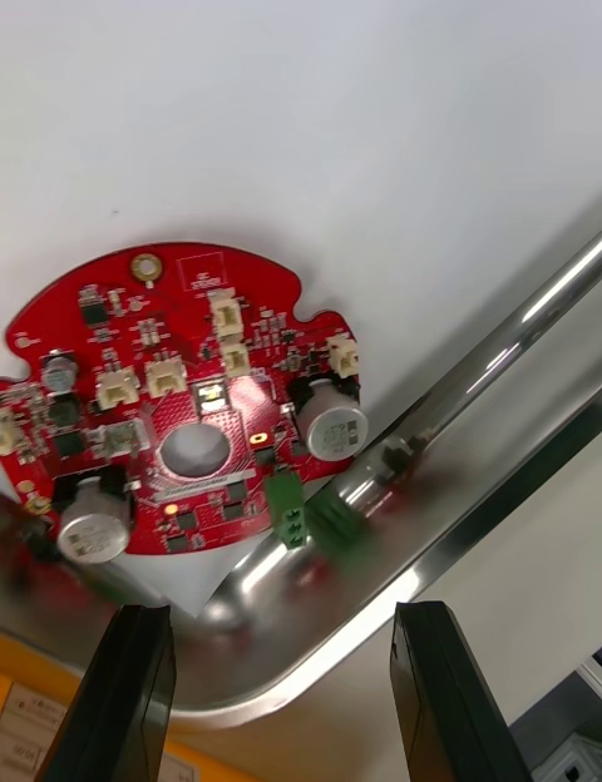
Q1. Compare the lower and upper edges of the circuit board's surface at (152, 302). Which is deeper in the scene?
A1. the lower edge

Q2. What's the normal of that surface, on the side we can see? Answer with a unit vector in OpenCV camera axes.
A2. x=0.27, y=0.49, z=-0.83

